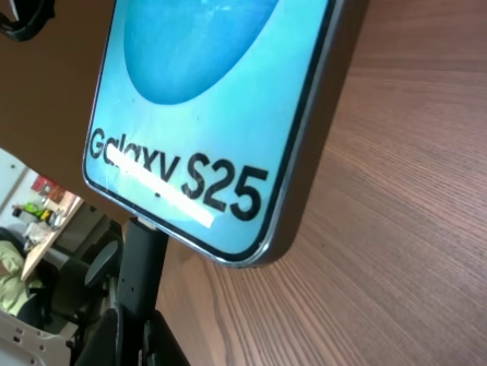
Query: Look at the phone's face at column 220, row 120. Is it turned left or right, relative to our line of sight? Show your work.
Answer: Normal (right, down, forward): [-0.60, -0.11, -0.80]
Result: left
